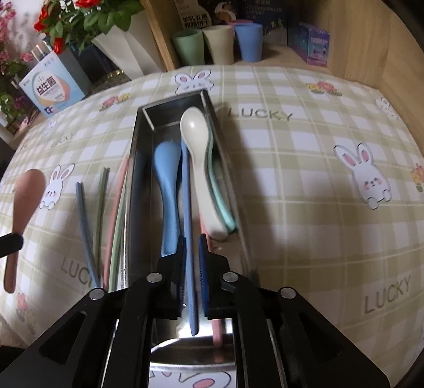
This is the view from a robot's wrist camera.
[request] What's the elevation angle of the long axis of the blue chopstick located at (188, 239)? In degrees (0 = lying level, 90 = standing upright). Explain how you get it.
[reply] Ends: upper (184, 141); lower (193, 335)
Axis, lower to upper (right, down, forward): x=-0.10, y=-0.89, z=0.45
Up: x=-0.13, y=-0.48, z=-0.87
Result: 2 deg
